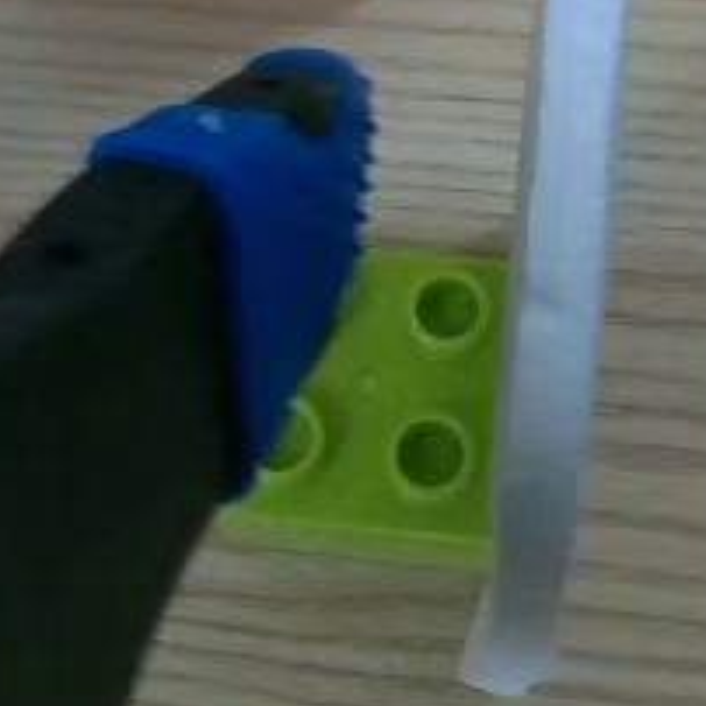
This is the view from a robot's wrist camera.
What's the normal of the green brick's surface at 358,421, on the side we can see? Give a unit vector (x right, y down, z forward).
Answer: x=-0.10, y=-0.23, z=-0.97
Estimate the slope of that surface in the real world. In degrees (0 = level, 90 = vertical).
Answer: 4°
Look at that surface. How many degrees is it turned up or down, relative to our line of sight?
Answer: Up by 11°
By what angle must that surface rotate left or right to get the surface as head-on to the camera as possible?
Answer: Turn it right by 6°
